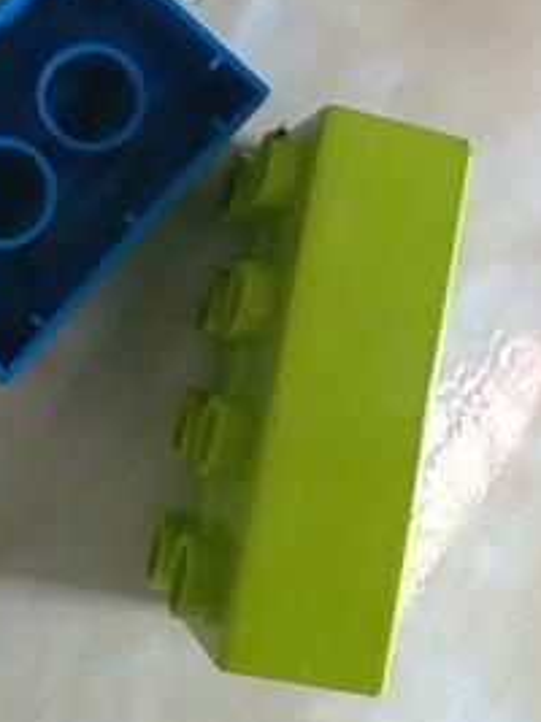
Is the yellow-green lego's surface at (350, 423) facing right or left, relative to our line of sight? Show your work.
Normal (right, down, forward): (0.21, 0.02, -0.98)
Result: right

